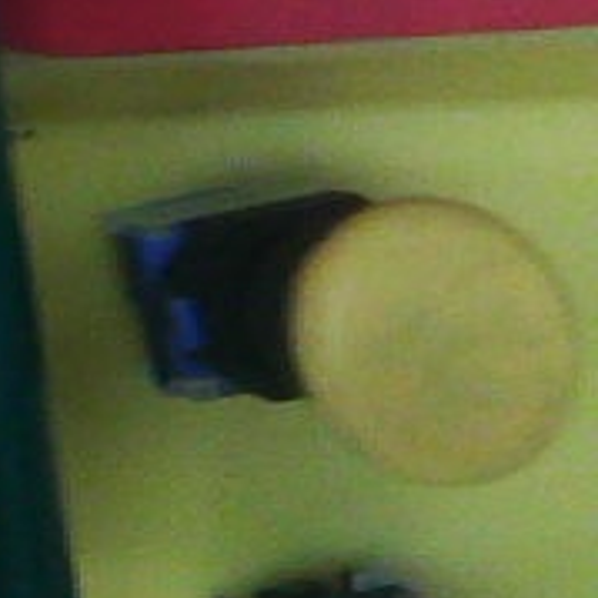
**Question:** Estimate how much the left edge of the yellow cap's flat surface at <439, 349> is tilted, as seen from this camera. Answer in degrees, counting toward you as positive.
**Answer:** 29

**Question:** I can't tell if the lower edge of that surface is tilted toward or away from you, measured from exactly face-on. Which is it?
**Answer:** away from me

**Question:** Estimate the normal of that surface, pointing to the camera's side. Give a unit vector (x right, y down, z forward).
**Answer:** [0.43, 0.13, -0.89]

